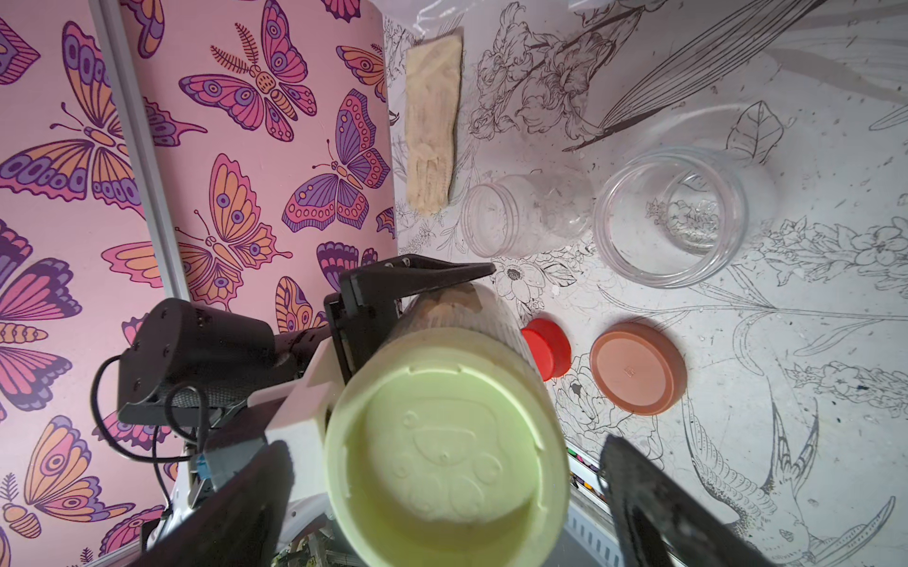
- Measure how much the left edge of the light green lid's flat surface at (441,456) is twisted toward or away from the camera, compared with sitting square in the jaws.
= 8 degrees away
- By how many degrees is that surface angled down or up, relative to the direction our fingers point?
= 18 degrees up
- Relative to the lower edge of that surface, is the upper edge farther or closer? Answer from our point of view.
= Closer
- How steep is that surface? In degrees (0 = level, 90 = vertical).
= 45 degrees
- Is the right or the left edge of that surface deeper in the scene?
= Left
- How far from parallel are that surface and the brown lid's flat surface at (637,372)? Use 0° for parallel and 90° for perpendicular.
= 45 degrees
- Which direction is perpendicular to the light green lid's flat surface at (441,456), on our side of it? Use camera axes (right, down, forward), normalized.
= [-0.12, 0.15, -0.98]
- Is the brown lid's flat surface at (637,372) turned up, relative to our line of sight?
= No
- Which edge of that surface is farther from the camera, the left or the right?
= Left
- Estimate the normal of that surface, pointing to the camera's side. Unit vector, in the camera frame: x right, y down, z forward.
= [-0.78, 0.20, -0.59]
